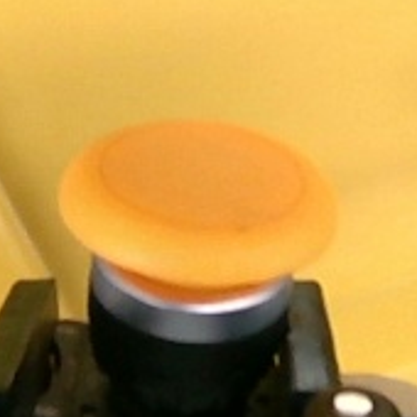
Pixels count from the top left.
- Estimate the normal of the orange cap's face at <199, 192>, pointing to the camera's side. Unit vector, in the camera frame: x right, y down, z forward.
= [0.07, -0.80, -0.60]
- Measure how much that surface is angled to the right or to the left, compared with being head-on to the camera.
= 6° right
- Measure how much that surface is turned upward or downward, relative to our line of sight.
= 54° up
